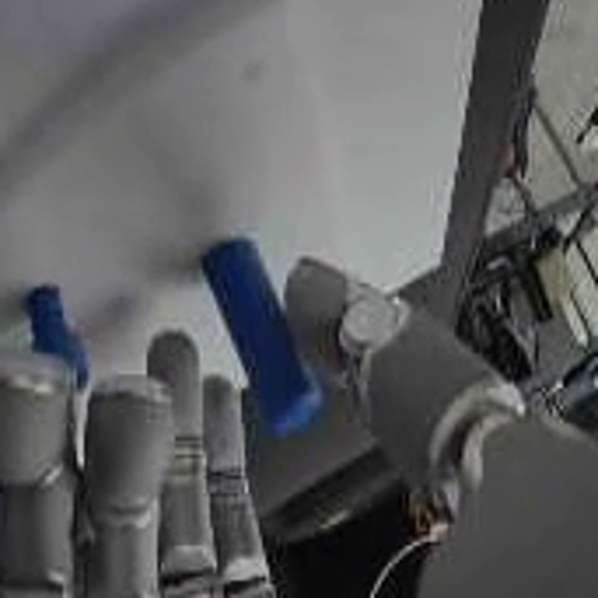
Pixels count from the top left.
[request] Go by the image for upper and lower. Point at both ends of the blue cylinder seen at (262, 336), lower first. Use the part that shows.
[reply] (302, 427) and (222, 244)
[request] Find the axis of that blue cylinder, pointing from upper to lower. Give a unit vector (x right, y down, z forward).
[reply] x=0.46, y=0.77, z=-0.45
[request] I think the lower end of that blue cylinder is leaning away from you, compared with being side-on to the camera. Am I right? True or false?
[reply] false
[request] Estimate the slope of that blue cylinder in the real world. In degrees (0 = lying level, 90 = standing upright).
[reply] 87°
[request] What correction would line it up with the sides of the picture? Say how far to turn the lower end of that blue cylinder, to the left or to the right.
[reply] turn it left by 24°
